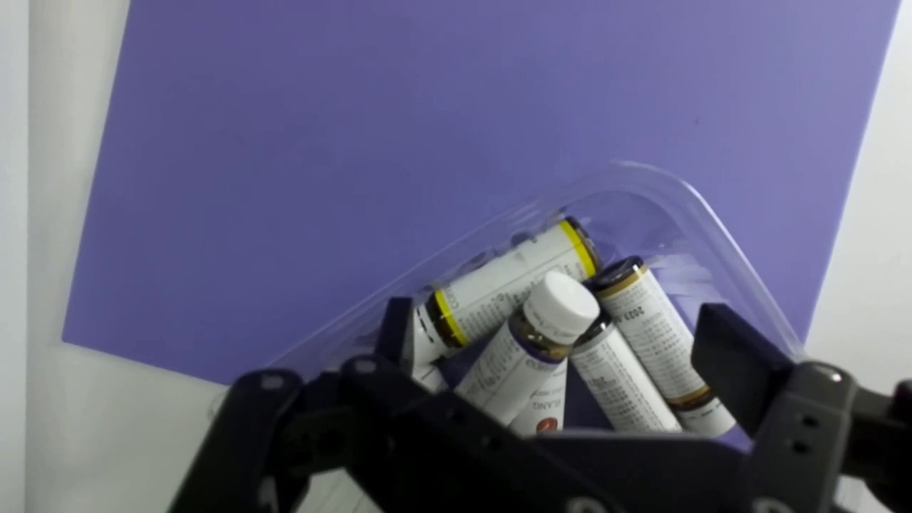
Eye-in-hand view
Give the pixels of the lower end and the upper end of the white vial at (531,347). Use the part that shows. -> (482,413) and (578,282)
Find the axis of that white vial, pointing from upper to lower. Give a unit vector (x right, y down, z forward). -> (-0.48, 0.79, 0.39)
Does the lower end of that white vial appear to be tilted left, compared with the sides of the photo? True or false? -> true
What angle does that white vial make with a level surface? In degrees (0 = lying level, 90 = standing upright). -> 19 degrees
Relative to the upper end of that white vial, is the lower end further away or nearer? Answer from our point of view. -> further away
